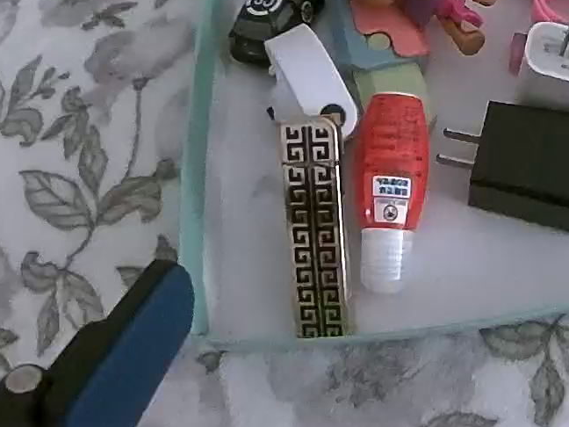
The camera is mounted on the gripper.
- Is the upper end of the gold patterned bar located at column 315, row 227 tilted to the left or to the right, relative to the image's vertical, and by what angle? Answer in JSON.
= {"direction": "left", "degrees": 5}
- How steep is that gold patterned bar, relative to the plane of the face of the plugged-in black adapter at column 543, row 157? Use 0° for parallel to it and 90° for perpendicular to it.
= 31°
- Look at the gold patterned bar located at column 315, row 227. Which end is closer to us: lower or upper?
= Upper
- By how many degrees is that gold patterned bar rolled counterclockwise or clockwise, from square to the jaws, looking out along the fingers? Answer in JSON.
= {"direction": "CCW", "degrees": 4}
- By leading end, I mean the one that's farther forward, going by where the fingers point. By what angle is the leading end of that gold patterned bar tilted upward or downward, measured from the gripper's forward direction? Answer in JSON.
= {"direction": "up", "degrees": 75}
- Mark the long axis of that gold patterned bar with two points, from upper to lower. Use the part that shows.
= column 306, row 117 and column 327, row 337
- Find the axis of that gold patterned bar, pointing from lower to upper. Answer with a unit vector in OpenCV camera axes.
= x=-0.09, y=-0.98, z=-0.17
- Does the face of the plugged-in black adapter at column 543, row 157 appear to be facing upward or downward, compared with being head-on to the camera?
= Up
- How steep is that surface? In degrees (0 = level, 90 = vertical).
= 6°
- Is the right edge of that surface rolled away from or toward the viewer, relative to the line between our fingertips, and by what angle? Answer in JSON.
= {"direction": "toward", "degrees": 7}
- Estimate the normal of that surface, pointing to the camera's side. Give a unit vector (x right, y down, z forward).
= x=-0.33, y=-0.34, z=-0.88
